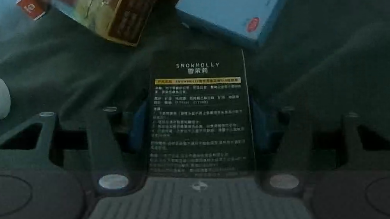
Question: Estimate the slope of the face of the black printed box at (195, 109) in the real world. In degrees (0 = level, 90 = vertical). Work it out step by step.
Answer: Normal (right, down, forward): x=-0.16, y=-0.28, z=-0.94
Up: x=-0.21, y=-0.45, z=-0.87
Result: 11 deg

